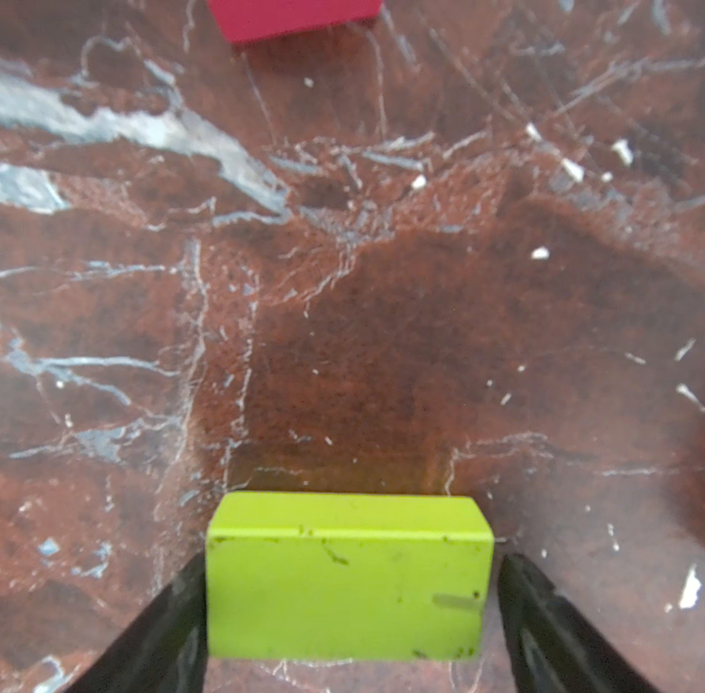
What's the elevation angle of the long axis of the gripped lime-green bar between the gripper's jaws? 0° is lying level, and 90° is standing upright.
0 deg

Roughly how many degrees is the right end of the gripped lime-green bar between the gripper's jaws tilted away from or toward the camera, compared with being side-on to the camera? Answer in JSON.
{"direction": "away", "degrees": 5}

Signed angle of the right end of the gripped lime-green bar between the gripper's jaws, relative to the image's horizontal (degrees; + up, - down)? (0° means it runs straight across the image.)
-2

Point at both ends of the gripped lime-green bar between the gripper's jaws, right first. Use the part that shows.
(x=500, y=588) and (x=200, y=576)

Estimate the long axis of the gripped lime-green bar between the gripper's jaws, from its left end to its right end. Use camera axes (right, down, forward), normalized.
(1.00, 0.07, 0.05)

